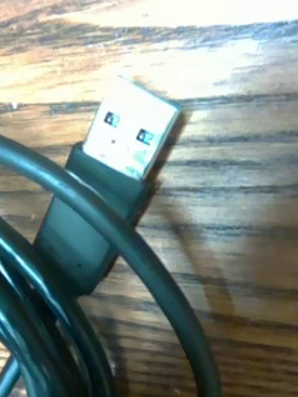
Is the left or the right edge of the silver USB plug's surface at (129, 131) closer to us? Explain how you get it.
Normal (right, down, forward): x=-0.22, y=-0.03, z=-0.98
Result: right
